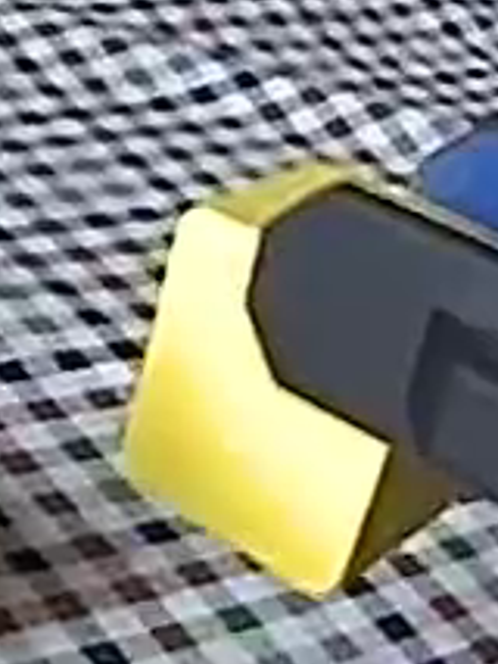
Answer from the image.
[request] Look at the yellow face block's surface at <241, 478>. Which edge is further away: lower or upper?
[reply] Lower
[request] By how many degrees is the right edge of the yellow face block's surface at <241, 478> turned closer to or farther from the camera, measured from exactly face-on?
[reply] 34 degrees closer
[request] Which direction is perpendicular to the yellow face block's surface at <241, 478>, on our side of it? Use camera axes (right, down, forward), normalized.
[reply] [-0.53, 0.25, -0.81]
